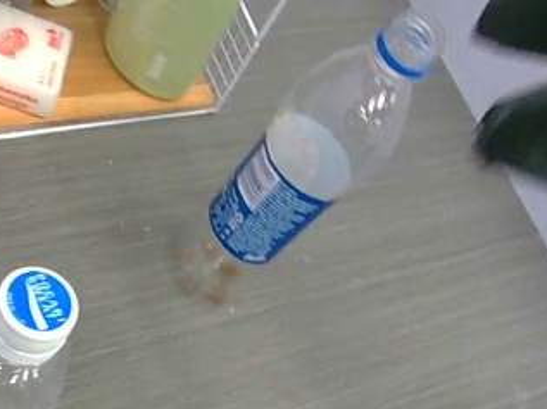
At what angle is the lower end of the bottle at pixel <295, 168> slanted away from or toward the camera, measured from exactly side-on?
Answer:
Away from the camera by 36°
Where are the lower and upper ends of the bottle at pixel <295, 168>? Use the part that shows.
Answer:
<185, 288> and <430, 20>
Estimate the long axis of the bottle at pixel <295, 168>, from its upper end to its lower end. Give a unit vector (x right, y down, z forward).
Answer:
x=-0.54, y=0.58, z=0.61
